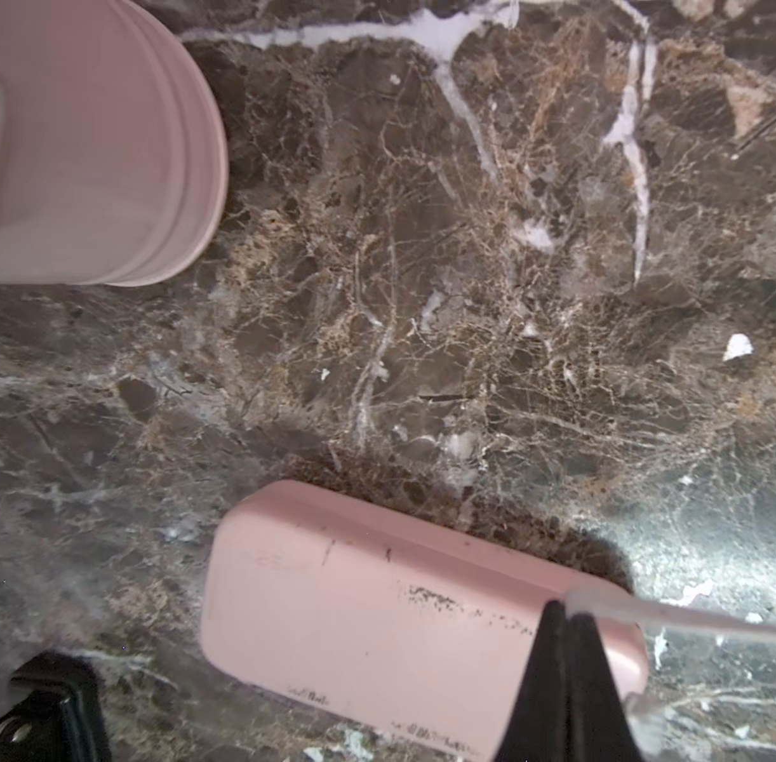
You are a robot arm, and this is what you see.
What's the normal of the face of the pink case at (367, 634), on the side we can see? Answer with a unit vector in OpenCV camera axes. [-0.42, 0.18, -0.89]
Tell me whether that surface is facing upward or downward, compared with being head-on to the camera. downward
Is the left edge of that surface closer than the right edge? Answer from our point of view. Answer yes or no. no
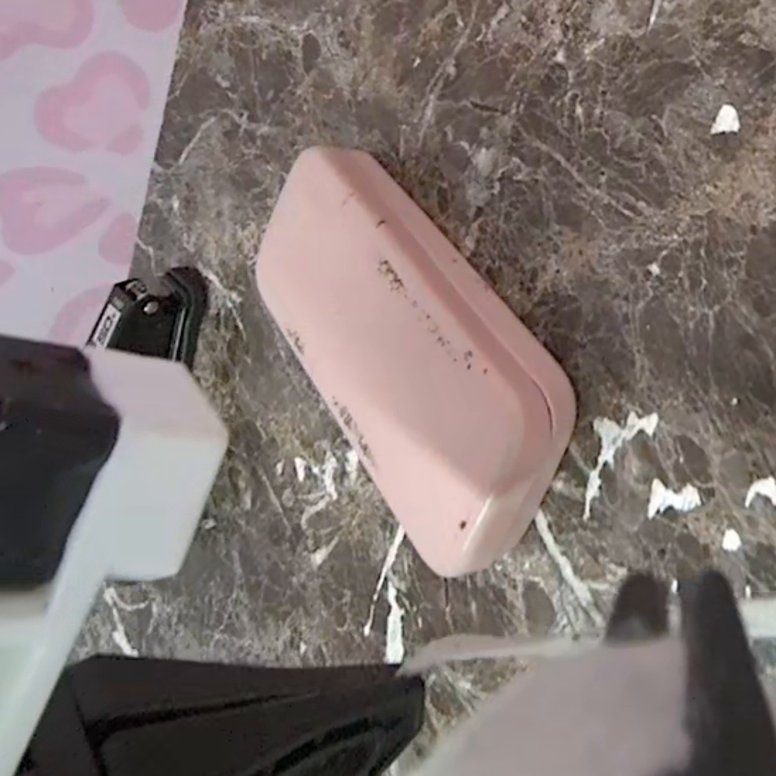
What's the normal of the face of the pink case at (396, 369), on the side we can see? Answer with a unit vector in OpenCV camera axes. [-0.79, 0.07, -0.60]
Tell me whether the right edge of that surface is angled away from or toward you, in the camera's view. toward me
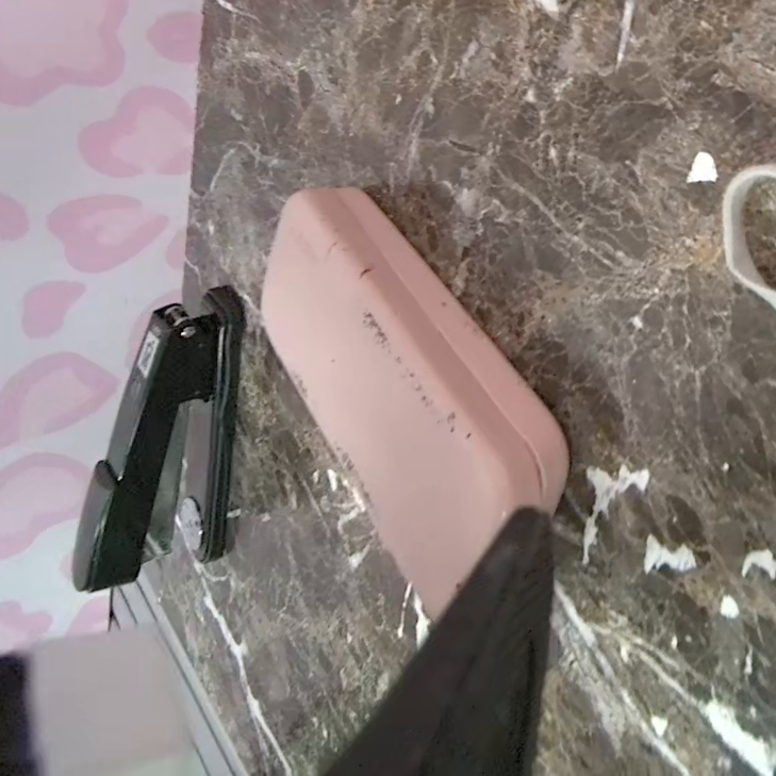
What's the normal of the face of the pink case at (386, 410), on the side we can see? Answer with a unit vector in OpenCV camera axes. [-0.85, 0.20, -0.49]
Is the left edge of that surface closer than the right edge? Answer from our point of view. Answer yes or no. no
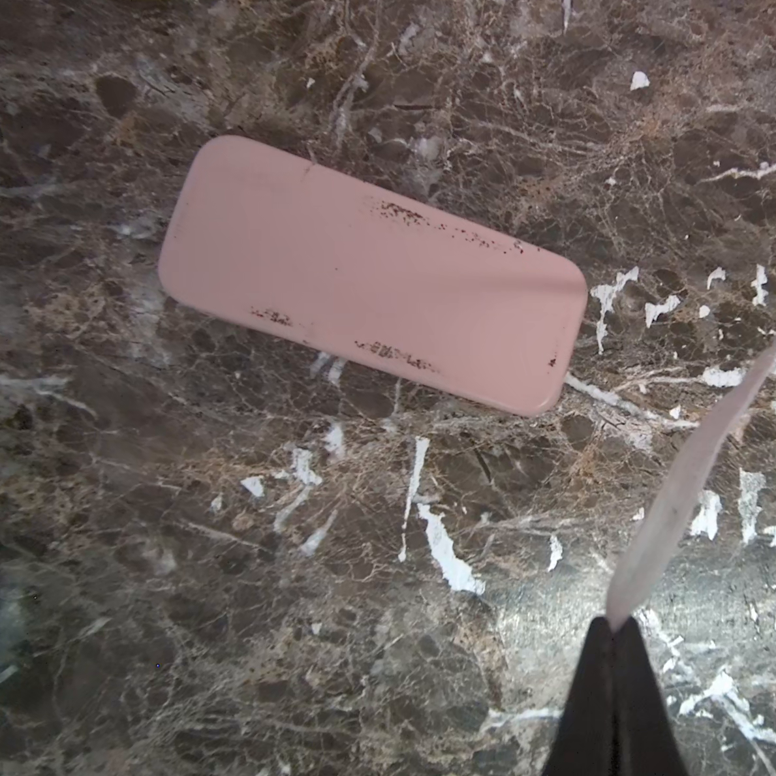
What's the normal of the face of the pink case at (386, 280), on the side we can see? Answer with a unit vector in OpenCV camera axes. [-0.32, -0.04, -0.95]
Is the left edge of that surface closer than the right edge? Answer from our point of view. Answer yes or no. no
